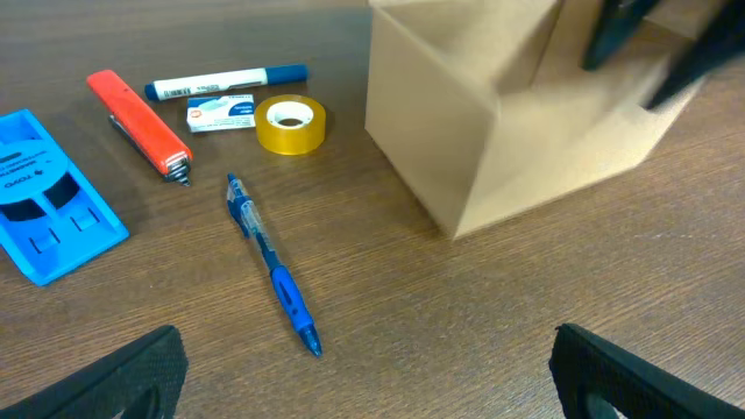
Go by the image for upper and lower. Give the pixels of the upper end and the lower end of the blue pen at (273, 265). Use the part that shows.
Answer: (227, 175) and (320, 355)
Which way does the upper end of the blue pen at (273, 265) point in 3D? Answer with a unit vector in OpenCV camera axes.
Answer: (-0.52, -0.69, 0.50)
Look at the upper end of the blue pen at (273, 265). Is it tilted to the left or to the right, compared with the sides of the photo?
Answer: left
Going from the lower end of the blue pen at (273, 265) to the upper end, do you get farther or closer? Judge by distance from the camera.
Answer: farther
